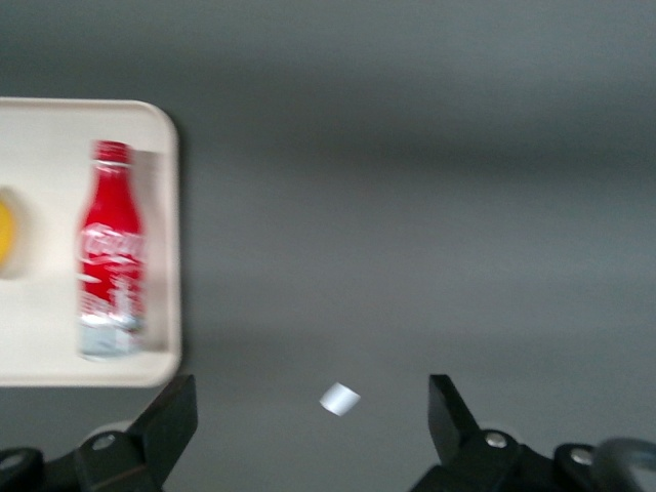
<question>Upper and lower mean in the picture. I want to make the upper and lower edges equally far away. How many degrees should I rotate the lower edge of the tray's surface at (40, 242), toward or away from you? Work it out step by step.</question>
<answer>Normal (right, down, forward): (0.04, 0.06, -1.00)
Result: Turn it toward me by 4 deg</answer>
